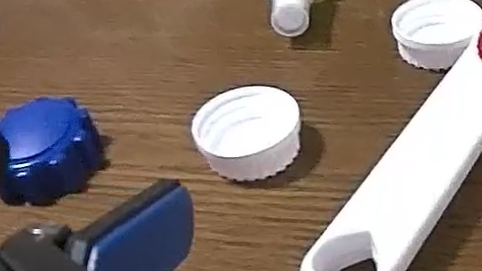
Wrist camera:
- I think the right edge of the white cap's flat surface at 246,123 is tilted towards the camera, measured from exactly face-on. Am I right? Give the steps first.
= Normal (right, down, forward): x=-0.26, y=-0.73, z=-0.63
Result: Yes
